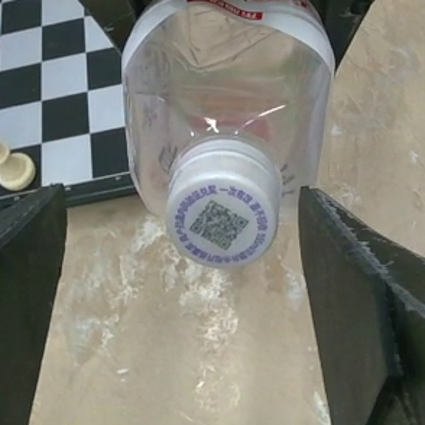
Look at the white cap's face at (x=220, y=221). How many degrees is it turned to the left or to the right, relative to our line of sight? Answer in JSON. {"direction": "left", "degrees": 7}
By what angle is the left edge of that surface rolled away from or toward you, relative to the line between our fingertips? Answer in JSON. {"direction": "away", "degrees": 7}
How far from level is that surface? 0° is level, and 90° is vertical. 54°
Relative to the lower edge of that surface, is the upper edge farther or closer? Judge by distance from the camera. closer
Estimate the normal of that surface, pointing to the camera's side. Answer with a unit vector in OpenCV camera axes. (-0.11, 0.57, -0.82)
